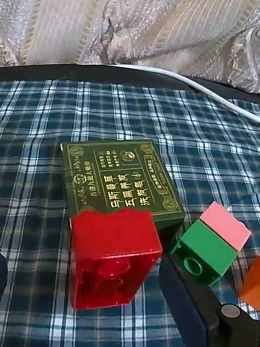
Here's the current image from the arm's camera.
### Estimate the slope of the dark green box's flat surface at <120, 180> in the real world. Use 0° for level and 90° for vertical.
2°

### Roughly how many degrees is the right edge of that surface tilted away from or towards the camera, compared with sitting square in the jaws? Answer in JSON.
{"direction": "away", "degrees": 2}

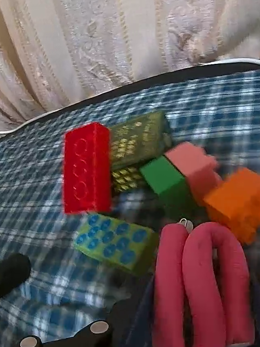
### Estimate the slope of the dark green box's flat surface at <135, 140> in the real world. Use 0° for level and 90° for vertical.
3°

